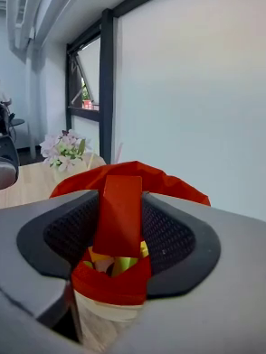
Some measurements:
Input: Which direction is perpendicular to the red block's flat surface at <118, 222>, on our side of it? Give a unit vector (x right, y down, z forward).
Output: (0.04, -0.35, -0.94)
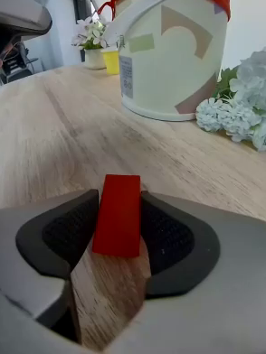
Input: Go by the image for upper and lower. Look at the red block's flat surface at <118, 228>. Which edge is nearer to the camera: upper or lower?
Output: The lower edge.
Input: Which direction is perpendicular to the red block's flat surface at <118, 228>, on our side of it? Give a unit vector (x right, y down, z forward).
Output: (0.05, -0.68, -0.73)
